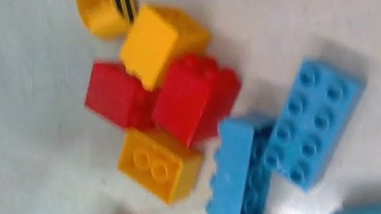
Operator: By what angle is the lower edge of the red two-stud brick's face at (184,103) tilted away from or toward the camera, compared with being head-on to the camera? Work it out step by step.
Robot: Normal (right, down, forward): (-0.62, 0.11, -0.77)
Result: away by 7 deg
